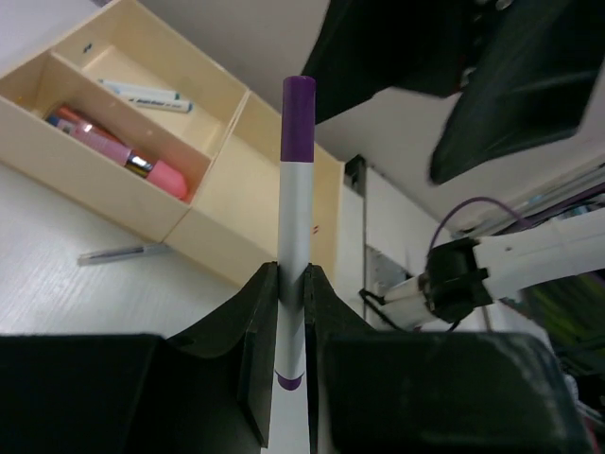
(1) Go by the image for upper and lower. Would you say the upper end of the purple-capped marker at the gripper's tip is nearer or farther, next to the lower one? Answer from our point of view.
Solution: nearer
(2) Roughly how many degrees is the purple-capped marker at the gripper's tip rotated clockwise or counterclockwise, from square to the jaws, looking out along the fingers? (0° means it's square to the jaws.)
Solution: 5 deg clockwise
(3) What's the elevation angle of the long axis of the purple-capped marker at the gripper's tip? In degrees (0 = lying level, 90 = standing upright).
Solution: 35 deg
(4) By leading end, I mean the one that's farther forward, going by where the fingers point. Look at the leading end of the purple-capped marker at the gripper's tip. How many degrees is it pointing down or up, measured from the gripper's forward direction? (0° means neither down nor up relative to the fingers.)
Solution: 49 deg up
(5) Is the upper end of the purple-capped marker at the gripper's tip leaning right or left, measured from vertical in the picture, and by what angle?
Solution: 3 deg right
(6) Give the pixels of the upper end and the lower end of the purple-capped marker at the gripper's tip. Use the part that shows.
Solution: (303, 76) and (285, 390)
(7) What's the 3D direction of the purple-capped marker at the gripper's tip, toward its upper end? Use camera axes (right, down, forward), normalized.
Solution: (0.06, -0.99, -0.15)
